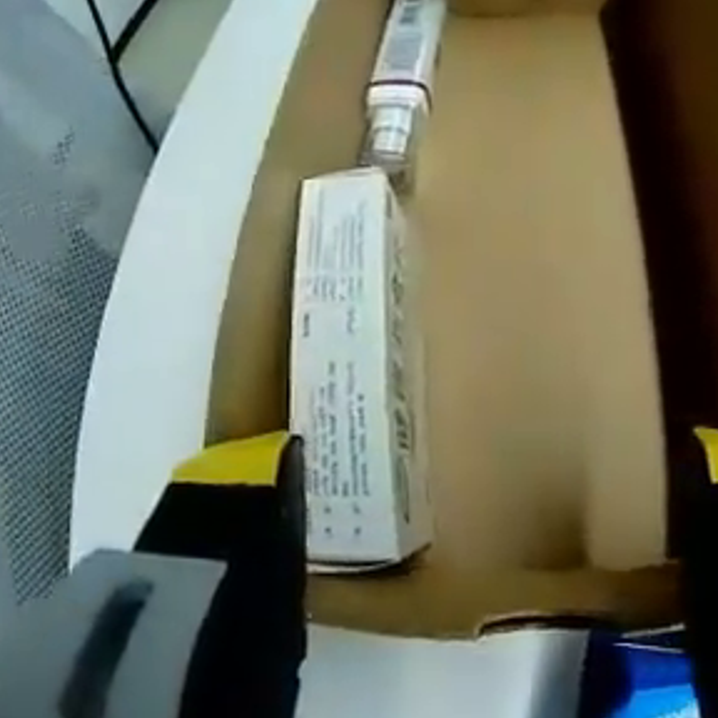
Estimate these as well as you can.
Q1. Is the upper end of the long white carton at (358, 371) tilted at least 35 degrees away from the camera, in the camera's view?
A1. no

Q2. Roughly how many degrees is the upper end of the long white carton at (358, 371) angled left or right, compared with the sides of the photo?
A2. left by 2 degrees

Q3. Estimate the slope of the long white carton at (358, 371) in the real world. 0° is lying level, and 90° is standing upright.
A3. 2 degrees

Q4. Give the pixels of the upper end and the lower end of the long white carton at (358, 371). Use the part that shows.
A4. (357, 170) and (374, 569)

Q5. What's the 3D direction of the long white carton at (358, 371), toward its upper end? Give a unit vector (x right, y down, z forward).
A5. x=-0.02, y=-0.97, z=0.24

